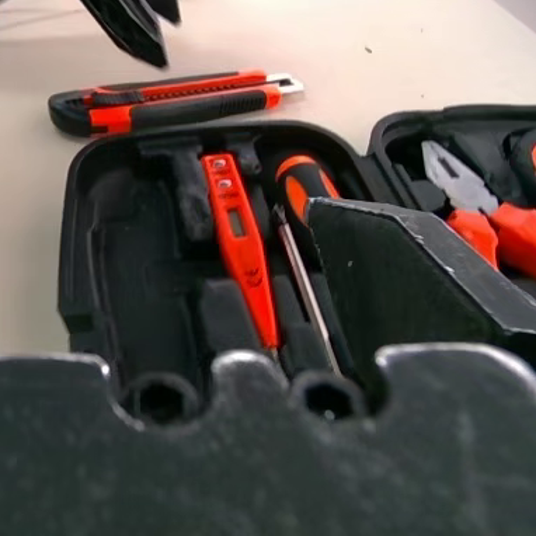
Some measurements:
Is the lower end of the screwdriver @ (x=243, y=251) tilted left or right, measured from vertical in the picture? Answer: Right.
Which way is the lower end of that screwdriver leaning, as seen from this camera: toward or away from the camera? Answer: Toward.
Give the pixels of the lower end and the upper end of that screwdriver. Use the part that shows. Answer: (x=275, y=355) and (x=213, y=153)
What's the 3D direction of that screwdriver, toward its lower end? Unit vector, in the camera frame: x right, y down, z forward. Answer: [0.25, 0.81, -0.53]
